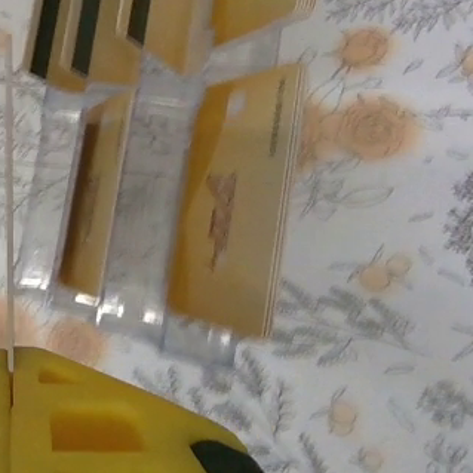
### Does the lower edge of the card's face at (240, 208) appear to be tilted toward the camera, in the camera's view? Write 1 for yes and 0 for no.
1

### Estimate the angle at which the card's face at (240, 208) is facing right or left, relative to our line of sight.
50 degrees left.

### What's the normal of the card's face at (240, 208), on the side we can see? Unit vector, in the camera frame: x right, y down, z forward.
[-0.76, -0.17, -0.63]

